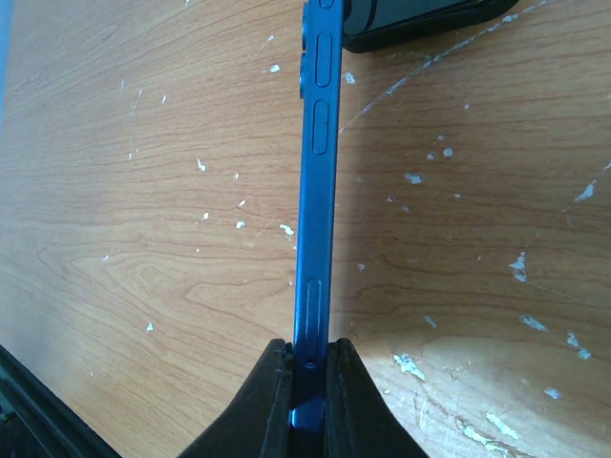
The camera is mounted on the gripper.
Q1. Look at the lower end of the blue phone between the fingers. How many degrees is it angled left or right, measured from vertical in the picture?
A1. 3 degrees left

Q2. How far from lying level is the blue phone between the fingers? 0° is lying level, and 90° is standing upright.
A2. 3 degrees

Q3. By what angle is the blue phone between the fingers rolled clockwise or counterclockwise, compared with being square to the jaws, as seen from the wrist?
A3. 4 degrees clockwise

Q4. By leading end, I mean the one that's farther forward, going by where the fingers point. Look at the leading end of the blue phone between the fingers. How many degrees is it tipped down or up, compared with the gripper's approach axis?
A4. 63 degrees up

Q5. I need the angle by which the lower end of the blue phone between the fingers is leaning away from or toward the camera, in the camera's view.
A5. 1 degree away

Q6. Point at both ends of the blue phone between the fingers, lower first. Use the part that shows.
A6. (305, 456) and (325, 0)

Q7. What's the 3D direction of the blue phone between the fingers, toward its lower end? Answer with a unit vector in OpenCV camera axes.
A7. [-0.04, 1.00, 0.02]

